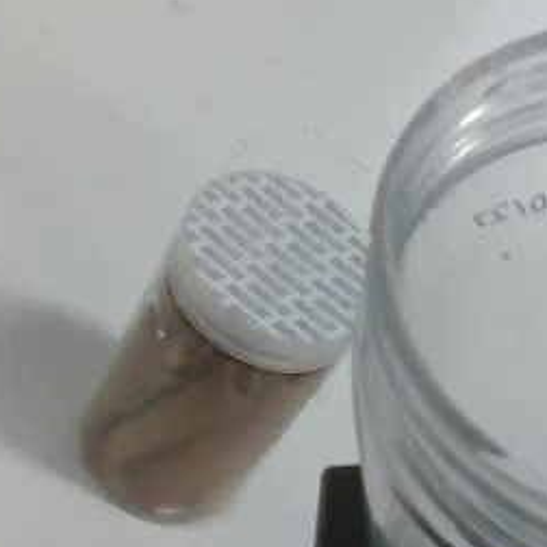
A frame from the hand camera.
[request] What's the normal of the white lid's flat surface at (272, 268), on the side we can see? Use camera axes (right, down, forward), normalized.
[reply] (0.37, -0.57, -0.73)
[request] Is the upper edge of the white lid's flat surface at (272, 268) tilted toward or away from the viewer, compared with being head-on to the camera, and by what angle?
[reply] 38 degrees away
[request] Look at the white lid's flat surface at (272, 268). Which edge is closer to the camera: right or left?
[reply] left
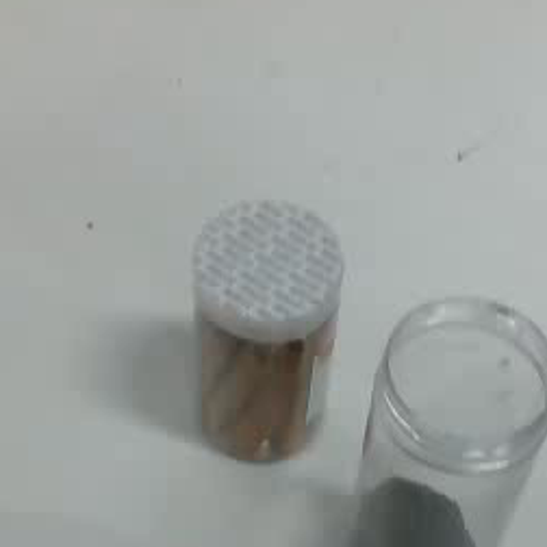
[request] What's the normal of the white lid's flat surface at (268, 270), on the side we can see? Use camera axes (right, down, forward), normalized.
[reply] (0.04, -0.59, -0.81)
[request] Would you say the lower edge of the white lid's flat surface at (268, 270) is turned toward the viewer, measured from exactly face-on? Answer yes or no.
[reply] yes
